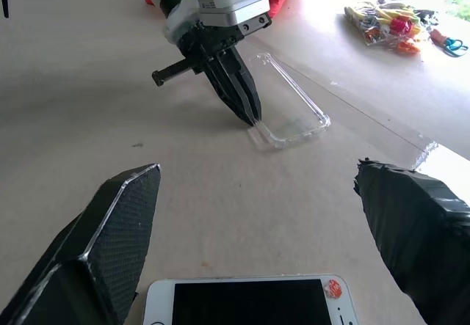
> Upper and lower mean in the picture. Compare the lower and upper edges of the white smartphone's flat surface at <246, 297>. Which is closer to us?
The lower edge
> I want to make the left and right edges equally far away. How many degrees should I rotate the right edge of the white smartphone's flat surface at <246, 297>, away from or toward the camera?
Turn it 4 degrees toward the camera
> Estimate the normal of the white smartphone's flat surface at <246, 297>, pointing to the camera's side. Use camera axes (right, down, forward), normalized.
[0.04, -0.66, -0.75]
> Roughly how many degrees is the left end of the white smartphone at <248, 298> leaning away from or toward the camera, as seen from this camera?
5 degrees toward the camera
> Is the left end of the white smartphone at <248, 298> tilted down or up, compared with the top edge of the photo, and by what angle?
1 degree down
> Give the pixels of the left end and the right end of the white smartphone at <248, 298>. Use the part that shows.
<145, 299> and <353, 297>
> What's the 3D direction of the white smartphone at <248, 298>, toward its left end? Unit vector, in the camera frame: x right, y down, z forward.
[-1.00, -0.01, -0.05]
